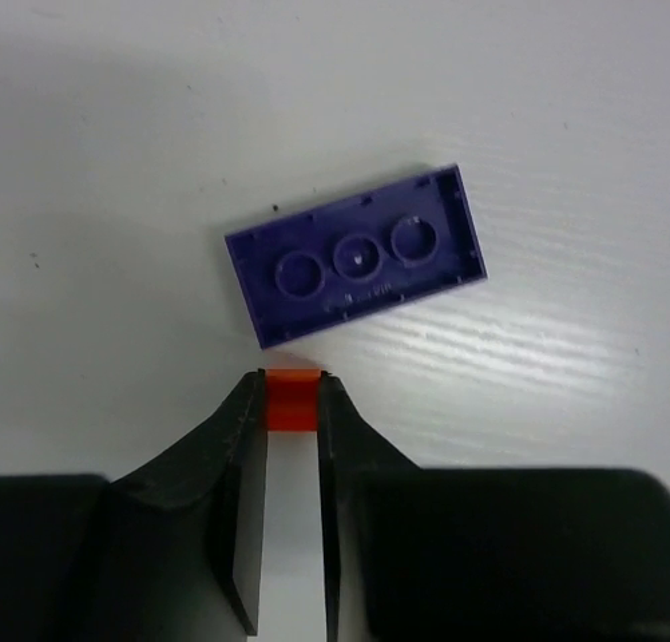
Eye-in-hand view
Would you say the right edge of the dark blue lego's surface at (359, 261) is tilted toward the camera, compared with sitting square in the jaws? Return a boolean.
False

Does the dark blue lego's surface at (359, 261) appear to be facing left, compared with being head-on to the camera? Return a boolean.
False

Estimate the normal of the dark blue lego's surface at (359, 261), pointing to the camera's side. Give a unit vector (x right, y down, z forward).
[0.20, 0.06, -0.98]

